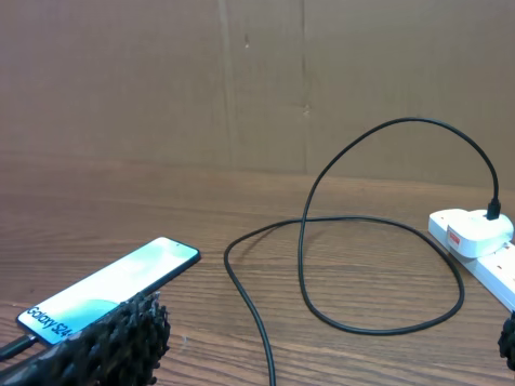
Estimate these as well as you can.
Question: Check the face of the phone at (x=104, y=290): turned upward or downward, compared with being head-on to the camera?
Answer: upward

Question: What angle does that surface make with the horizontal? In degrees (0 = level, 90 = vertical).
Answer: 1 degree

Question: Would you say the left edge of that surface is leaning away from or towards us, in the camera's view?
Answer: away from us

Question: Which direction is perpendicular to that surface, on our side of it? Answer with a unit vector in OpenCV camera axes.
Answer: x=-0.11, y=-0.90, z=-0.43

